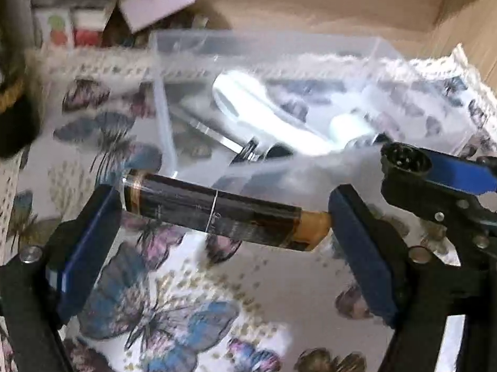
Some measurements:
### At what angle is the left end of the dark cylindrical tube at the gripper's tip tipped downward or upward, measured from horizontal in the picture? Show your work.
Ends: left <119, 184>; right <328, 237>
Result: 14 deg up

